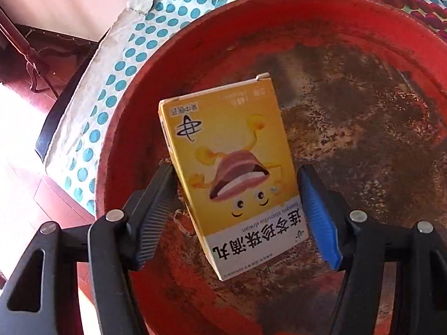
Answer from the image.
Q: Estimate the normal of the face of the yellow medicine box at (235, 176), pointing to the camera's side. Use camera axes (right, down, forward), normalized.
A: x=0.28, y=0.13, z=-0.95
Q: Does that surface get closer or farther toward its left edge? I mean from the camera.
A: closer
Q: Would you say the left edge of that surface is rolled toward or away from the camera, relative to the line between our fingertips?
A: toward the camera
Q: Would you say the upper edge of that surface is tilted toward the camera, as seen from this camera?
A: yes
